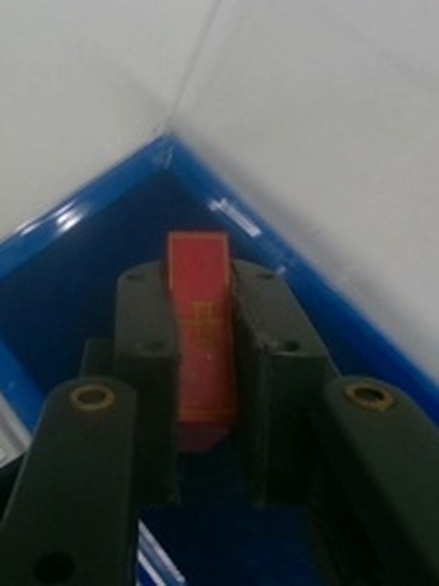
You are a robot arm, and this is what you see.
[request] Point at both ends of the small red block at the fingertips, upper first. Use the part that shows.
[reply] <196, 231> and <210, 450>
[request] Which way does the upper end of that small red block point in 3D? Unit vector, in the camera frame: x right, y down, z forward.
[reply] (-0.07, -0.91, 0.41)
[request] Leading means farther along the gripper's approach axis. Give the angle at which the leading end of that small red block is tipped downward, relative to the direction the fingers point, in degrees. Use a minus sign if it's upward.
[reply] -46
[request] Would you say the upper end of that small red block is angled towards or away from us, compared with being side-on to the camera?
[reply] Away
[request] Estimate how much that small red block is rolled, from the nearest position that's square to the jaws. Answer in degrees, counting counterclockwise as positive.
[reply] 1
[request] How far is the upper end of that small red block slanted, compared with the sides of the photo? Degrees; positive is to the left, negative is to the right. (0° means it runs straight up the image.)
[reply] 4
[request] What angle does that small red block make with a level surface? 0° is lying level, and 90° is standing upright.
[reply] 1°
